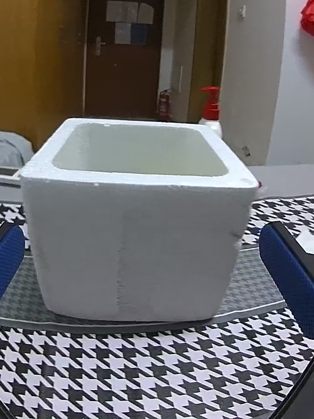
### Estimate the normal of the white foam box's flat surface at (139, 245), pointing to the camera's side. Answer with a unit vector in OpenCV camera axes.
[0.08, 0.53, -0.84]

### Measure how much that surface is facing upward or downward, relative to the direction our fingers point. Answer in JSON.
{"direction": "down", "degrees": 3}

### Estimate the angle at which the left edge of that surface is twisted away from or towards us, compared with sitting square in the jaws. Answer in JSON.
{"direction": "towards", "degrees": 1}

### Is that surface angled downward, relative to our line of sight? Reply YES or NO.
YES

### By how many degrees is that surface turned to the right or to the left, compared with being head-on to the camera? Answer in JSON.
{"direction": "right", "degrees": 2}

